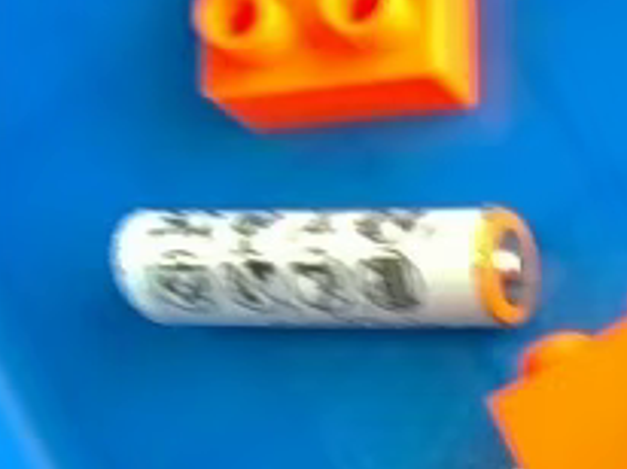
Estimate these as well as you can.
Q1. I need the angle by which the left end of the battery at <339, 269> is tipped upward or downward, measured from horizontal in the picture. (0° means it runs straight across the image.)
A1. 1° down.

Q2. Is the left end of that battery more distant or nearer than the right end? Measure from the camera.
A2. More distant.

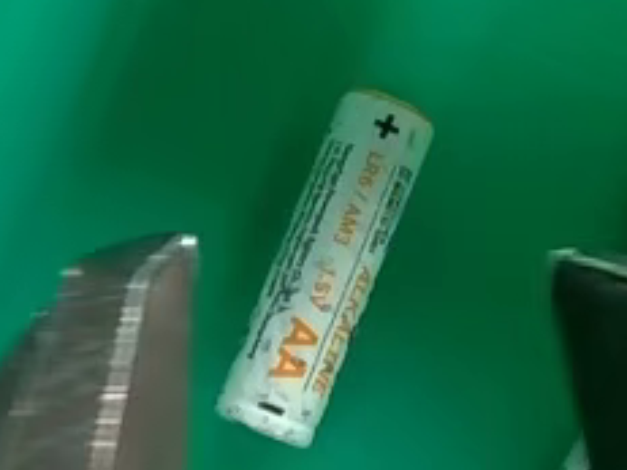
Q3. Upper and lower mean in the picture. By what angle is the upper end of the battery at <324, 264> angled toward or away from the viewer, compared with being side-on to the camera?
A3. 10° away.

